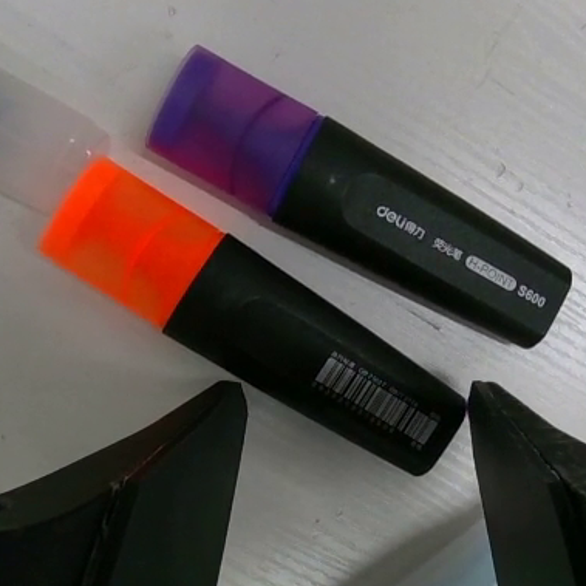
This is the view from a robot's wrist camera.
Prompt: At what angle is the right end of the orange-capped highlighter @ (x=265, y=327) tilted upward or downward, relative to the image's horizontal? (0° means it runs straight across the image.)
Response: downward by 34 degrees

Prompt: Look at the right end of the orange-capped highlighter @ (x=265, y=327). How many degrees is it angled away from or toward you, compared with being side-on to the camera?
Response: away from me by 5 degrees

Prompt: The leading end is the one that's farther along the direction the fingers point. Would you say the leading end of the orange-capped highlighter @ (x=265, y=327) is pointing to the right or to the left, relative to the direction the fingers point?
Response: to the left

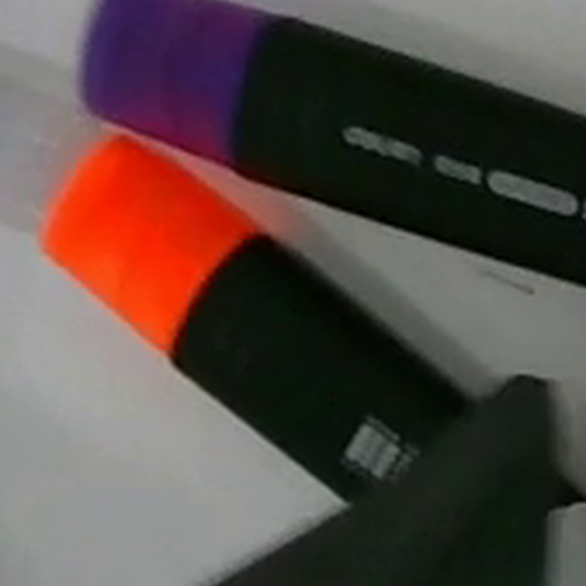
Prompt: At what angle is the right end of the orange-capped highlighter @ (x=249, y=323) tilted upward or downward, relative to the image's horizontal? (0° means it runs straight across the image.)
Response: downward by 39 degrees

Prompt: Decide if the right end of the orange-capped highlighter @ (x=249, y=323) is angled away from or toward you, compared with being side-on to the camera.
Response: toward me

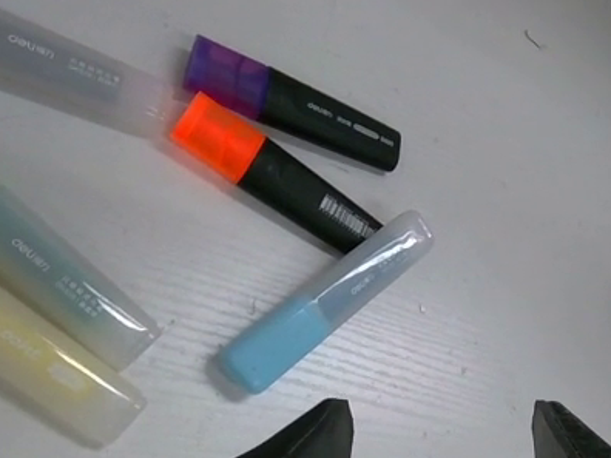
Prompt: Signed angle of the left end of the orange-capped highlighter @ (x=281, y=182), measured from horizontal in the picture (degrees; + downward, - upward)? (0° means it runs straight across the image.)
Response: -35

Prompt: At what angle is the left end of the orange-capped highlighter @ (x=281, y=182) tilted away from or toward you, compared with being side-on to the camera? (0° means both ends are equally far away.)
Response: toward me by 7 degrees

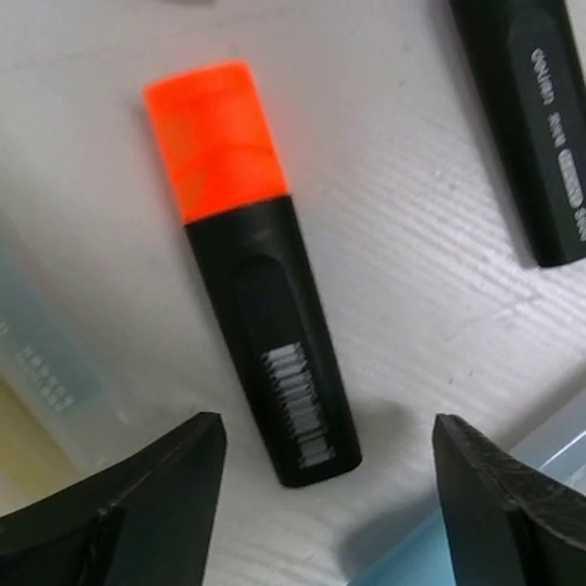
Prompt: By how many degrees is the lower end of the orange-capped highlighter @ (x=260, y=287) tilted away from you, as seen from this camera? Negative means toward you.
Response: 5

